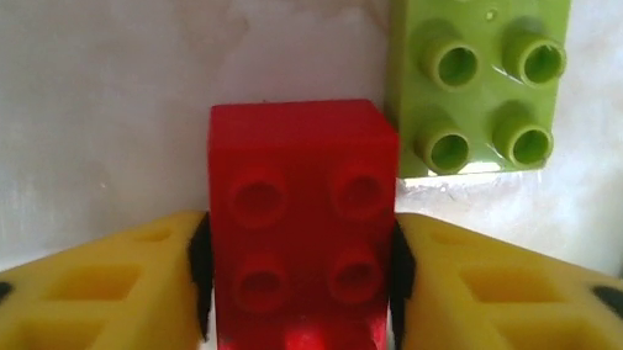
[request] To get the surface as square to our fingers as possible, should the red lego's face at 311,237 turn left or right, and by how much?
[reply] turn it left by 6 degrees
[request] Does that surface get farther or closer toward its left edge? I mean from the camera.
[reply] closer
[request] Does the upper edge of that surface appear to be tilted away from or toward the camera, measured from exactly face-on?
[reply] toward the camera
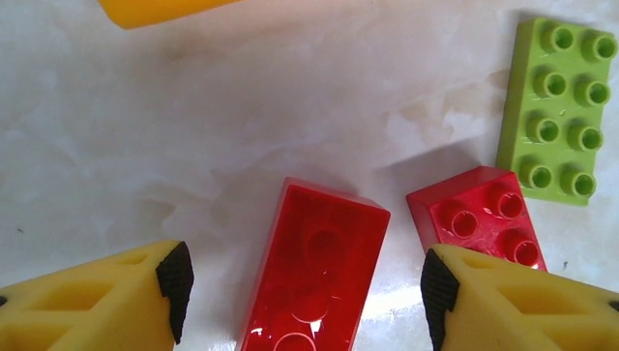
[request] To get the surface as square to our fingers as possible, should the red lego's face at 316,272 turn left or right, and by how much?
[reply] turn it left by 6 degrees
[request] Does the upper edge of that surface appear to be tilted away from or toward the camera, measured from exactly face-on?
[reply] toward the camera
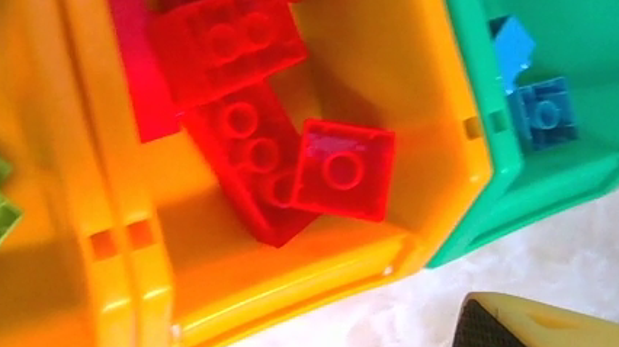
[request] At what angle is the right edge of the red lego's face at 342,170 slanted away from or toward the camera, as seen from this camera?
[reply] away from the camera by 4 degrees
